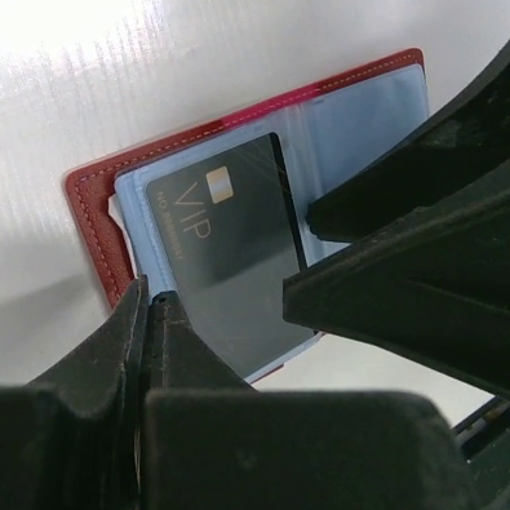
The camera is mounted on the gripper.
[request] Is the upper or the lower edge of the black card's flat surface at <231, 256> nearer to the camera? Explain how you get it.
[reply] Normal (right, down, forward): [0.57, 0.19, -0.80]
Result: upper
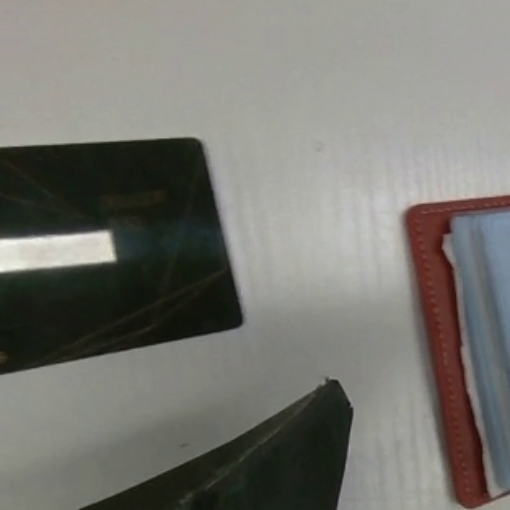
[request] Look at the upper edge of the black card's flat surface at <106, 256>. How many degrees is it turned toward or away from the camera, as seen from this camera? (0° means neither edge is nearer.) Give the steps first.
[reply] Normal (right, down, forward): [0.15, -0.10, -0.98]
Result: away by 6 degrees
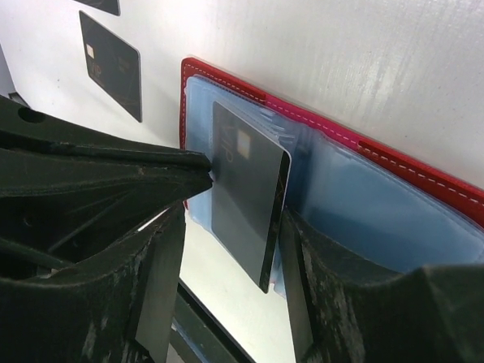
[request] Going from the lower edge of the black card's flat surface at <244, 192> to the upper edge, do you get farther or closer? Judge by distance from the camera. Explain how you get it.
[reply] Normal (right, down, forward): [-0.77, 0.34, -0.55]
Result: closer
